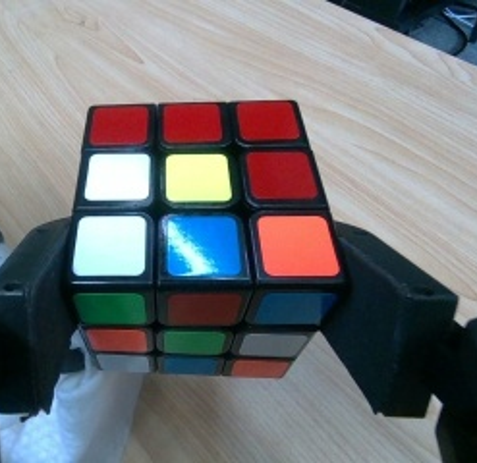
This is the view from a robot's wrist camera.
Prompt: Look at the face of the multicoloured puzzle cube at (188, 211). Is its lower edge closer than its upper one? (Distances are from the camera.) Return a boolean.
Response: True

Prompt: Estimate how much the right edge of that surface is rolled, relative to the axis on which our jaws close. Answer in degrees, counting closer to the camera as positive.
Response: 3

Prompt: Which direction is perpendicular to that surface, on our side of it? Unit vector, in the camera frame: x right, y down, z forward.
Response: (0.12, -0.57, -0.81)

